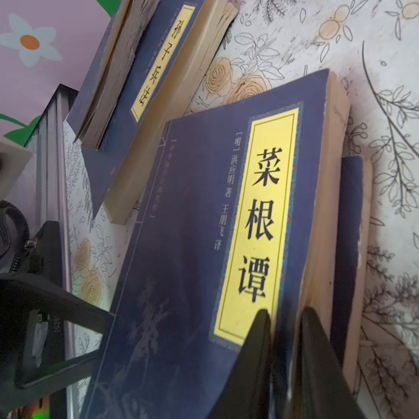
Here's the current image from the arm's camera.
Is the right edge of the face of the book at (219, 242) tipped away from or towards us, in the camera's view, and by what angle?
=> 51° towards
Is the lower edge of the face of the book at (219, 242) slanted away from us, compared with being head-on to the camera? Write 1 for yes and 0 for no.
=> 0
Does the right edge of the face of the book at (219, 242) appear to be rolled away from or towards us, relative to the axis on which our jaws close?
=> Towards
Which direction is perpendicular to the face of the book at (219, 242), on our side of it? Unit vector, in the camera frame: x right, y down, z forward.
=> x=-0.78, y=-0.23, z=-0.58
